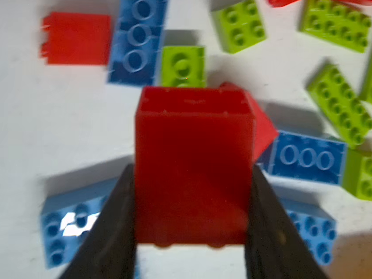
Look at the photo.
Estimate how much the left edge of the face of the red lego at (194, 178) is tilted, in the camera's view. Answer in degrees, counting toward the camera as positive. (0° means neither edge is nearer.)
2
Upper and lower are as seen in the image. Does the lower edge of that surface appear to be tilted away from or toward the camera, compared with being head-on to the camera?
away from the camera
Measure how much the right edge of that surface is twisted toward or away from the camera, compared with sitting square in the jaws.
0°
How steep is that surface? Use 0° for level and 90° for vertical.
17°
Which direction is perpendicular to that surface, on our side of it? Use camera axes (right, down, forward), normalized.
x=0.00, y=0.49, z=-0.87
